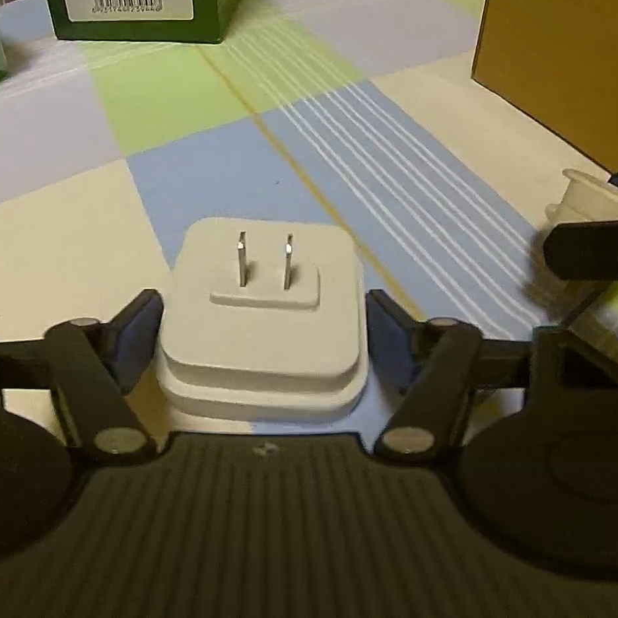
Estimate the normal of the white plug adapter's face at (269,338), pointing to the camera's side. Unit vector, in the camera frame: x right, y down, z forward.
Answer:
[0.08, -0.53, -0.84]
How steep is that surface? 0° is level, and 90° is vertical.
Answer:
0°
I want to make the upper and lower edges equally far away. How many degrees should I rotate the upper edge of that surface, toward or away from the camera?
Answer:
turn it toward the camera by 29°
